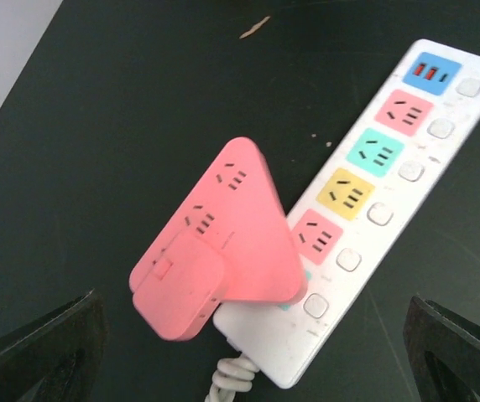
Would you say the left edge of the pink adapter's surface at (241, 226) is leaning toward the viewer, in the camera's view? No.
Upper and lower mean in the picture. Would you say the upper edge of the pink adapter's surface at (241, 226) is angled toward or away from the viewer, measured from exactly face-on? Away.
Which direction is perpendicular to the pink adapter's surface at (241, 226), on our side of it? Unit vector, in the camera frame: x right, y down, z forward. [-0.32, -0.32, -0.89]
